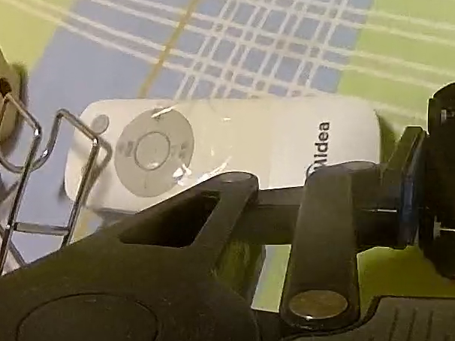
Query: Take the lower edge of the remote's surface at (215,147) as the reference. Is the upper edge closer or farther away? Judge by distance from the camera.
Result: Farther away
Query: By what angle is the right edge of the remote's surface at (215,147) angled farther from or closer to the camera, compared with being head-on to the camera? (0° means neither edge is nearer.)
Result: 27° closer
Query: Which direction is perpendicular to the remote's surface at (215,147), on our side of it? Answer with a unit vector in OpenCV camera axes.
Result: (-0.40, -0.33, -0.85)
